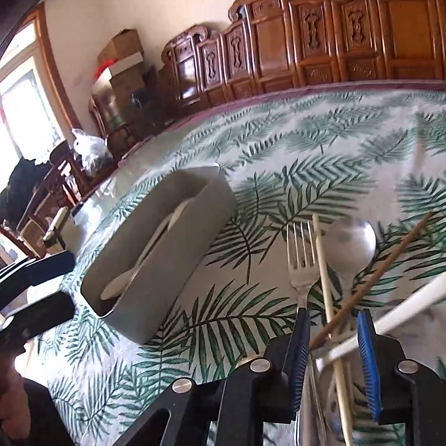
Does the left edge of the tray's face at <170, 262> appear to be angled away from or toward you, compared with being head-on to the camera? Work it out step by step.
Normal (right, down, forward): x=0.71, y=0.10, z=-0.70
Result: toward
